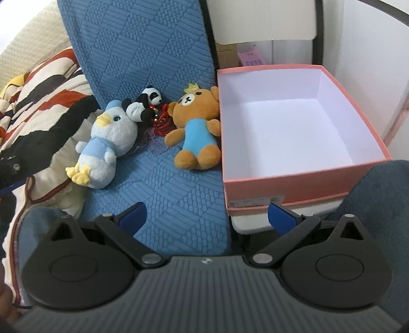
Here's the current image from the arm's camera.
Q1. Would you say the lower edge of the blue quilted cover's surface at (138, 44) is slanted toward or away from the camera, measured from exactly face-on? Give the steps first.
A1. Normal (right, down, forward): [-0.05, 0.74, -0.67]
Result: Away from the camera.

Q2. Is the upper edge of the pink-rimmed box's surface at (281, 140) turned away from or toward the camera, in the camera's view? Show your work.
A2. Normal (right, down, forward): [-0.20, -0.57, -0.80]
Result: Away from the camera.

